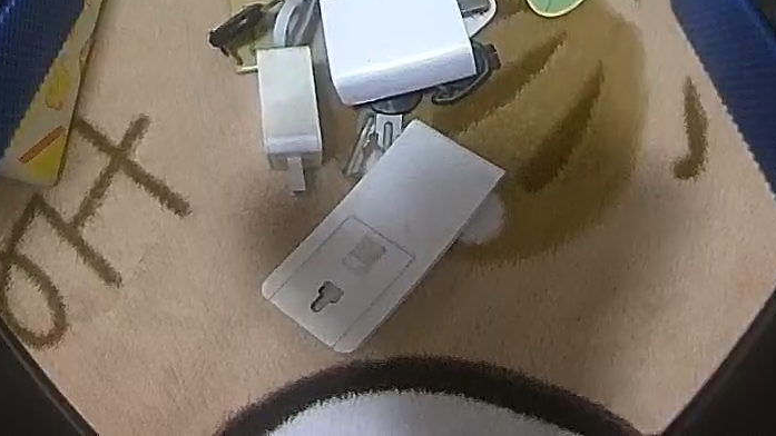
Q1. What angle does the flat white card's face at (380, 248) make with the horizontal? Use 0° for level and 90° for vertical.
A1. 2 deg

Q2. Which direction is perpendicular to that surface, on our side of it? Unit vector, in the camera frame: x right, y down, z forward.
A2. [-0.11, -0.21, -0.97]

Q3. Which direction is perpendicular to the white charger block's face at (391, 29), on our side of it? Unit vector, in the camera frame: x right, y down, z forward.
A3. [-0.11, -0.20, -0.97]

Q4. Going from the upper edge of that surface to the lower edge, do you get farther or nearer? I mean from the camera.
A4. nearer

